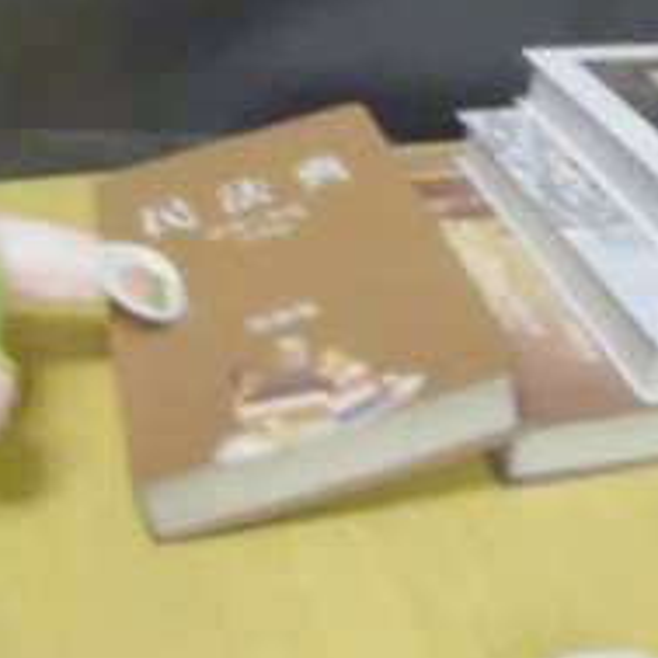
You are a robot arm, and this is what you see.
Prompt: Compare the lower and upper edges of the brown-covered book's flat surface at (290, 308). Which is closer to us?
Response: lower

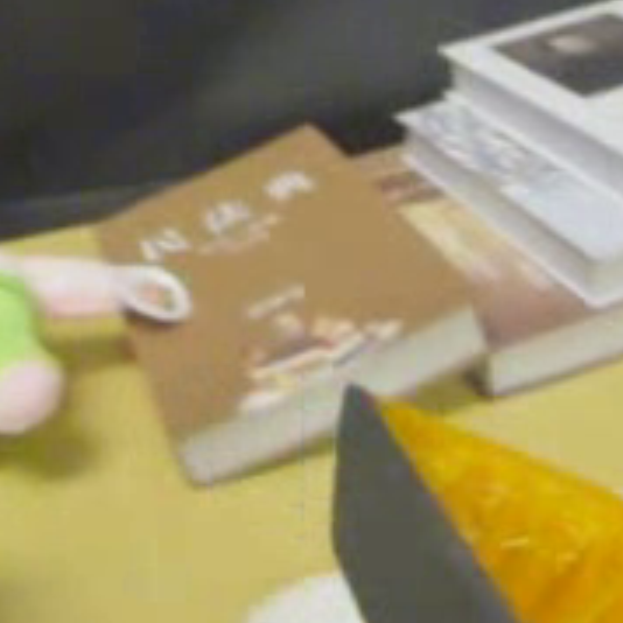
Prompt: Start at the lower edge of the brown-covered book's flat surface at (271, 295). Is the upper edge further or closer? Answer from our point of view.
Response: further

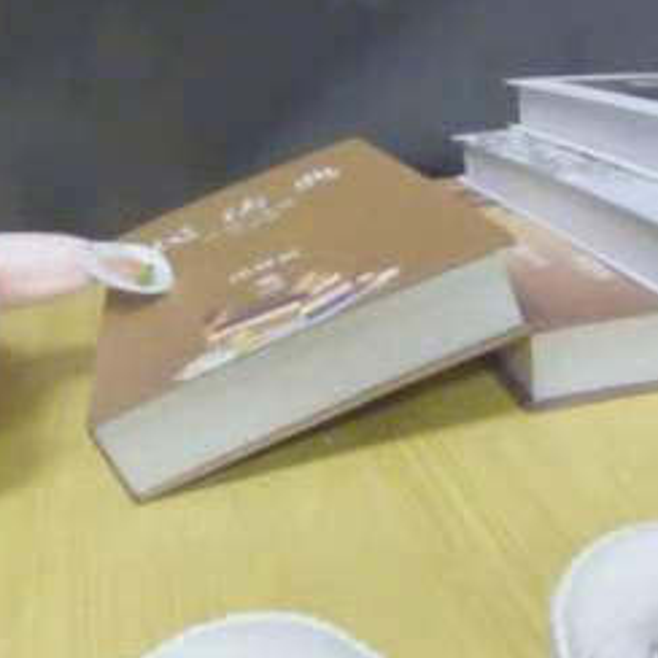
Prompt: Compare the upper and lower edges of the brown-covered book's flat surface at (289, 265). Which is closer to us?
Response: lower

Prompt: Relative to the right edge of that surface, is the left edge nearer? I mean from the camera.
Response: no

